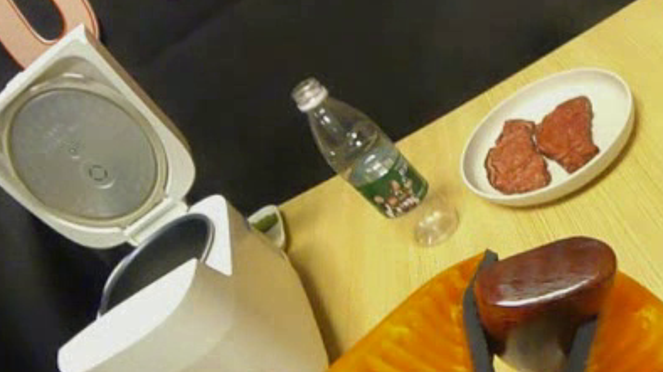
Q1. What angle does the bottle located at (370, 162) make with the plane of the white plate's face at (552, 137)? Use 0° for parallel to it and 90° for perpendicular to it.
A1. 82 deg

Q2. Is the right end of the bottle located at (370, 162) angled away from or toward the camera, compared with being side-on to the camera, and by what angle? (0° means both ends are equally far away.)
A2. 21 deg away

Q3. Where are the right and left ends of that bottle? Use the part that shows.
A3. (447, 235) and (297, 85)

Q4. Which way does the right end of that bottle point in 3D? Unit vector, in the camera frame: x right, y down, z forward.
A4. (0.64, 0.69, 0.33)

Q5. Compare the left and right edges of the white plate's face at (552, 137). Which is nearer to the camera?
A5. right

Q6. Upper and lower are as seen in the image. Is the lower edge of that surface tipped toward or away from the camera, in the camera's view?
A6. toward

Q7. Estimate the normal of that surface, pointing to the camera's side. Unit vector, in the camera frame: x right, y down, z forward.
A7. (-0.64, -0.62, -0.45)

